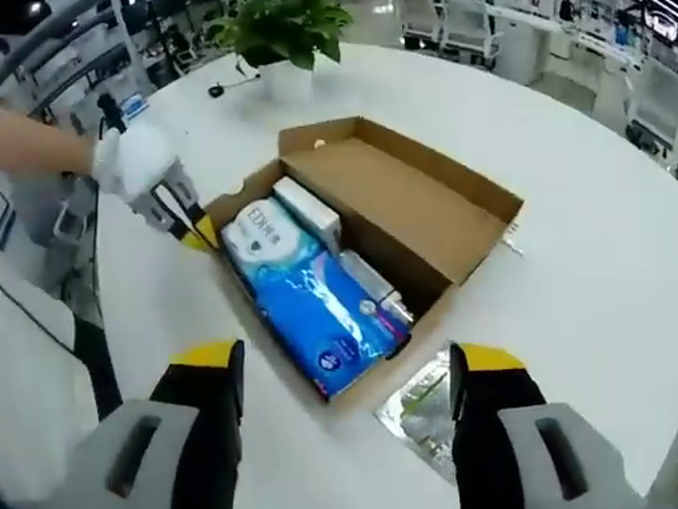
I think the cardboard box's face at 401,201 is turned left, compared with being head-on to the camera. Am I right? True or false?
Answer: False.
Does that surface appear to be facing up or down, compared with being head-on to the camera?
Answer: Up.
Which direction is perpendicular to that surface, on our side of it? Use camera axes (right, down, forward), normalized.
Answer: [0.11, -0.71, -0.70]
